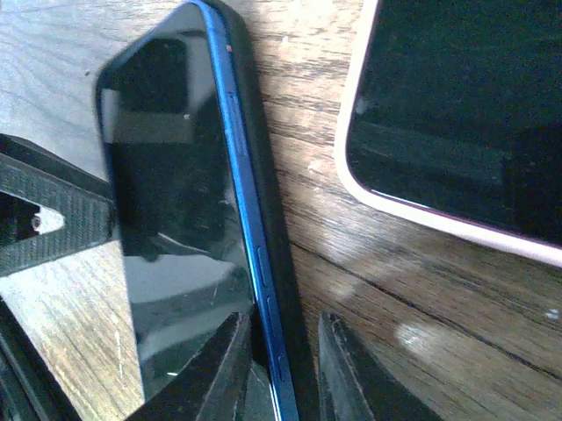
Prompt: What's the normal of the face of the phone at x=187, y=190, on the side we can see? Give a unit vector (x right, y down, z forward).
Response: (-0.61, 0.11, -0.79)

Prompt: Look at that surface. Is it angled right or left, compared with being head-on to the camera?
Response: Left.

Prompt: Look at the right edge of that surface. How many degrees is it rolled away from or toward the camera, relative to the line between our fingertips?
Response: Toward the camera by 37 deg.

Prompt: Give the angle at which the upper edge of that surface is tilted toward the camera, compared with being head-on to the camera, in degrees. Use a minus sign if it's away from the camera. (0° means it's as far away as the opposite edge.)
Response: 7

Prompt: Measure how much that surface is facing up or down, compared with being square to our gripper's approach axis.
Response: Up by 17 deg.

